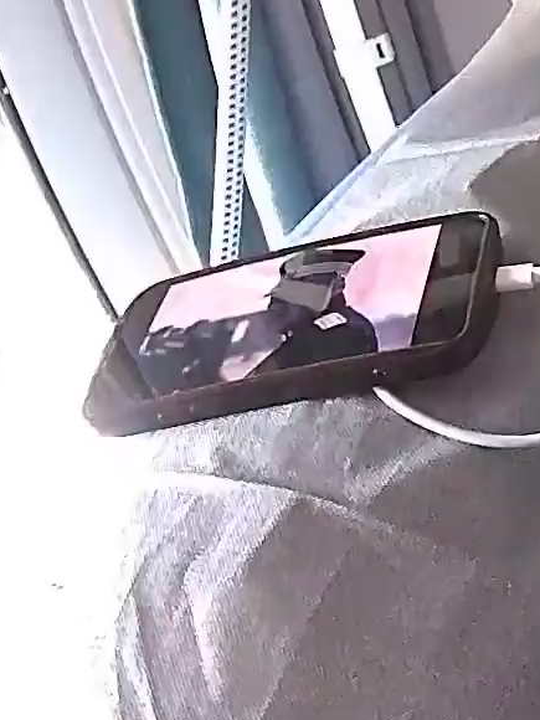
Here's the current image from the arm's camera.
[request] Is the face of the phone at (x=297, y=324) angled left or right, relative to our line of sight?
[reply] Left.
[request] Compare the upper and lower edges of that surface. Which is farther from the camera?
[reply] The upper edge.
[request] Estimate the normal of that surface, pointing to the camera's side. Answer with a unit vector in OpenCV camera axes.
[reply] x=-0.40, y=-0.72, z=-0.57
